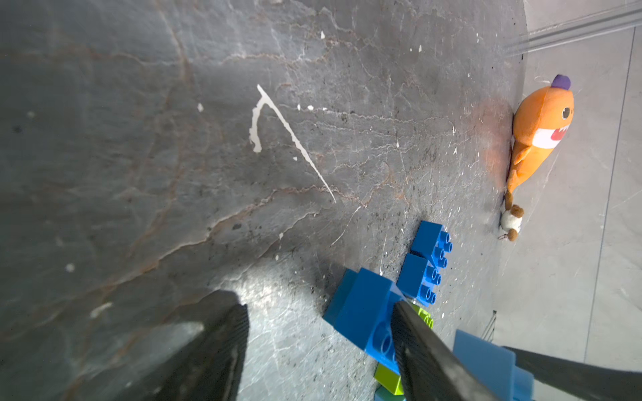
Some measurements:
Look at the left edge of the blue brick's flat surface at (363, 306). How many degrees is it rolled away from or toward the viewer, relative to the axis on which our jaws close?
28° away
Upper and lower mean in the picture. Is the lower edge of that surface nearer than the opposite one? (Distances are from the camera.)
yes
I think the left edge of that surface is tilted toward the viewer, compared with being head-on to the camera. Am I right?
no
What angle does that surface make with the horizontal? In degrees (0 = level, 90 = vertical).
85°
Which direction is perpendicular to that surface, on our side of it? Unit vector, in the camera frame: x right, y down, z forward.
(-0.46, -0.58, -0.67)
